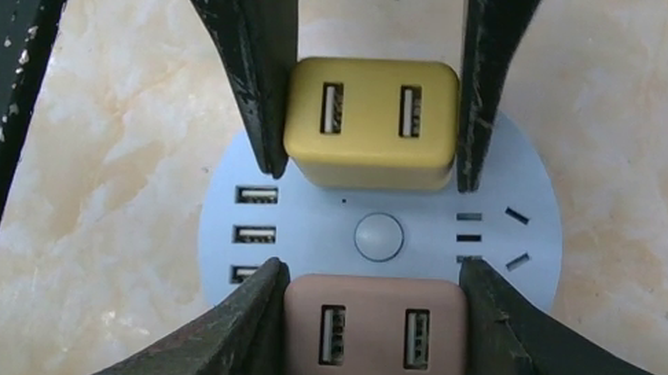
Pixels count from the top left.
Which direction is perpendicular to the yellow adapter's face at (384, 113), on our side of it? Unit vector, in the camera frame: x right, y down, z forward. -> x=-0.12, y=-0.14, z=-0.98
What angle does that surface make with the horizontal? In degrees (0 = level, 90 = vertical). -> 3 deg
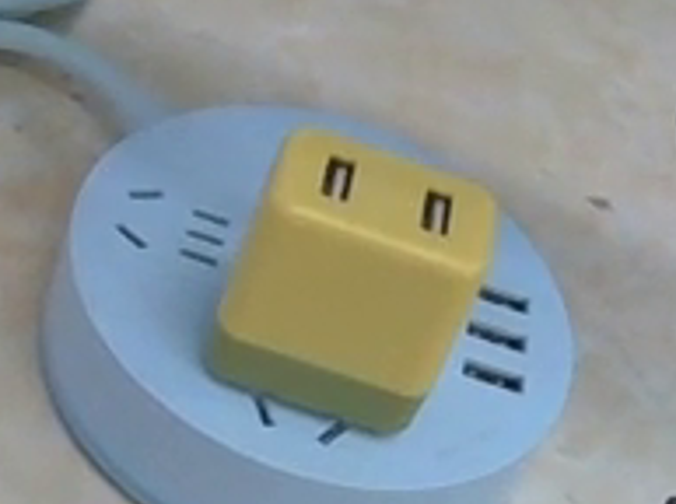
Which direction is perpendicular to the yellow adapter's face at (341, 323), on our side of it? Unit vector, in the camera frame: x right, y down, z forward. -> x=-0.15, y=0.62, z=-0.77
